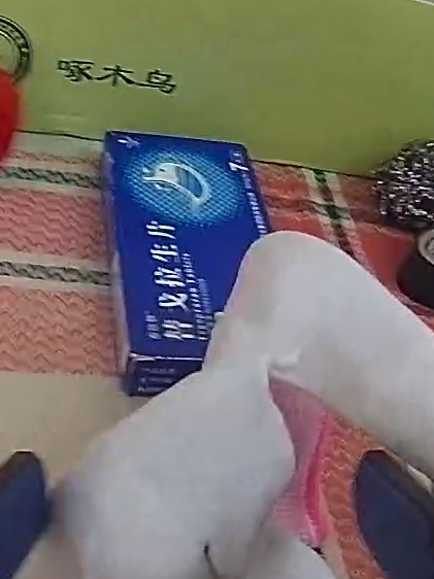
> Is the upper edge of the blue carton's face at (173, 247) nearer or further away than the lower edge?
Further away.
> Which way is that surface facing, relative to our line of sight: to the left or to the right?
To the right.
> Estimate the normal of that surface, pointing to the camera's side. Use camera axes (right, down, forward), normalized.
(0.26, -0.68, -0.68)
